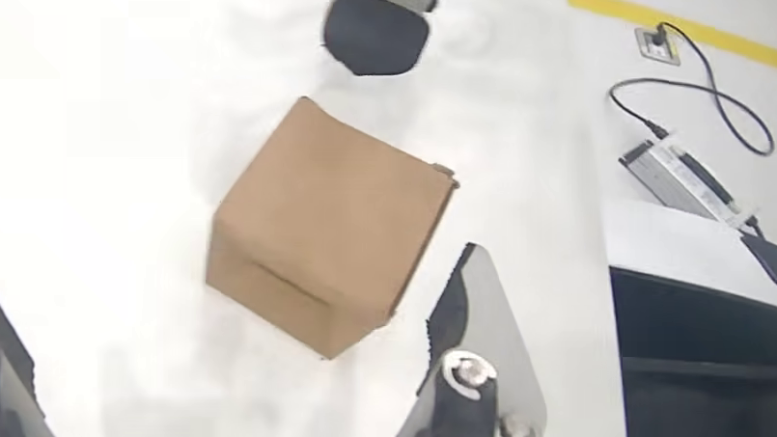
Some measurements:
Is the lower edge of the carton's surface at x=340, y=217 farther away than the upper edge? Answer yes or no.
no
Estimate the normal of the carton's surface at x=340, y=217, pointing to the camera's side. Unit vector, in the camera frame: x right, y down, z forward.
[0.32, -0.45, -0.83]
